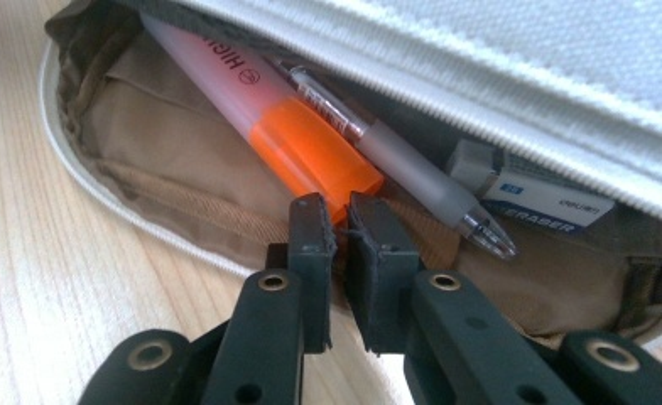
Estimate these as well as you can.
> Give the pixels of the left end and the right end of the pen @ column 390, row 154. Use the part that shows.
column 274, row 61 and column 514, row 254
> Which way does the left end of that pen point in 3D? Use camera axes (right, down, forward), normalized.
x=-0.71, y=-0.65, z=0.26
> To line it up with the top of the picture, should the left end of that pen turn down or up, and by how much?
Turn it 39° down.
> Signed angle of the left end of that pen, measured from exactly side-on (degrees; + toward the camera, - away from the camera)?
-15
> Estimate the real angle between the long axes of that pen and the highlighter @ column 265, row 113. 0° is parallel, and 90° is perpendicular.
3°.
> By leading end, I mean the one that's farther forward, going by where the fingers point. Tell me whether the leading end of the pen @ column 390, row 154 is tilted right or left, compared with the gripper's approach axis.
Left.
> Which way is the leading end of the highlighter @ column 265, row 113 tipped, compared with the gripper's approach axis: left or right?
Left.
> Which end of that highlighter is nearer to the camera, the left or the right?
Right.
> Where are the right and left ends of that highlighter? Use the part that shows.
column 365, row 203 and column 147, row 8
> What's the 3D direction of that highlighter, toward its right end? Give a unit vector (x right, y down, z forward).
x=0.72, y=0.67, z=-0.21
